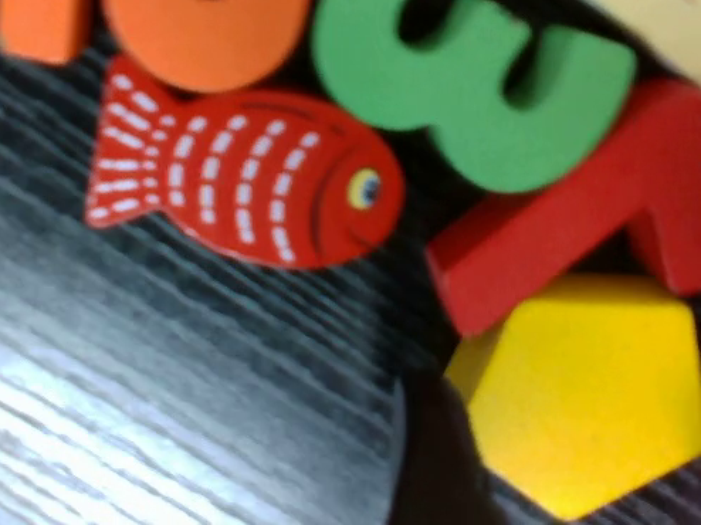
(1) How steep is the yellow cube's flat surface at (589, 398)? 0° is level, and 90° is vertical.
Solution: 4 degrees
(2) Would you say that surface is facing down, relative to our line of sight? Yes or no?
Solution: yes
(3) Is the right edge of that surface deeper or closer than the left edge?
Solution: deeper
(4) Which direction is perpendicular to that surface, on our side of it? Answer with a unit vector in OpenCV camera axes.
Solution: (0.13, 0.32, -0.94)
